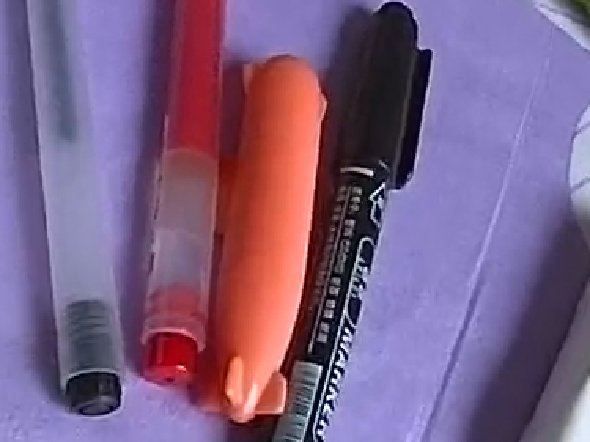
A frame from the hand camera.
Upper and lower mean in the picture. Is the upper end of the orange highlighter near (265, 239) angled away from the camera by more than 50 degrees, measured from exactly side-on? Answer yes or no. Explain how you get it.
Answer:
Ends: upper (288, 56); lower (235, 422)
Axis, lower to upper (right, down, forward): (0.12, -0.83, 0.54)
Result: No.
